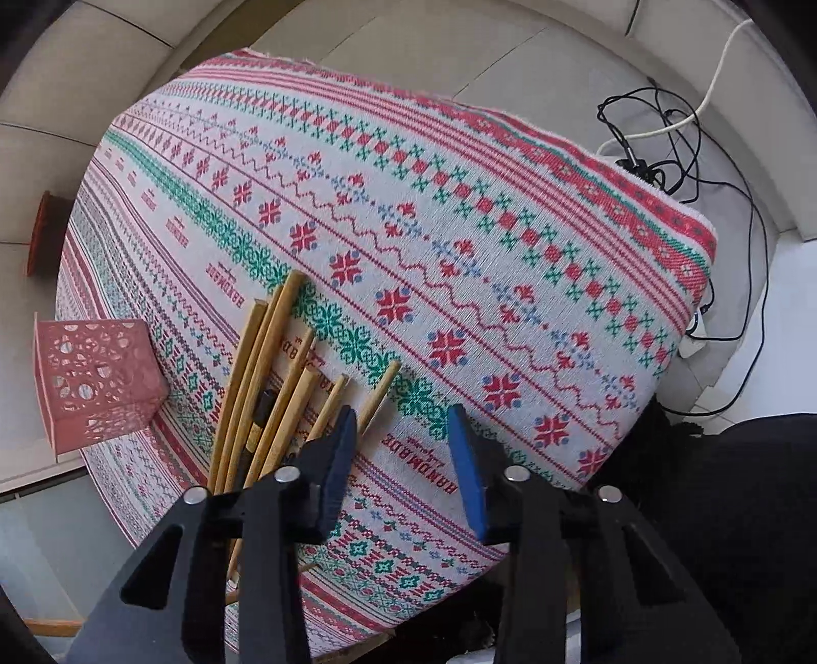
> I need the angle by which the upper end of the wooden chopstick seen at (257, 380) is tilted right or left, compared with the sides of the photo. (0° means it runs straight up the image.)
18 deg right
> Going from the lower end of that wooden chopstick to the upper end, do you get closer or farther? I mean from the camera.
closer
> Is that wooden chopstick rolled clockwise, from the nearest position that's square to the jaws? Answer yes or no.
yes
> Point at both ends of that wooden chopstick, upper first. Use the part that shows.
(299, 271) and (227, 492)
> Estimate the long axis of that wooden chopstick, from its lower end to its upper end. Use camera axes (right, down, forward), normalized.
(0.45, -0.88, -0.15)
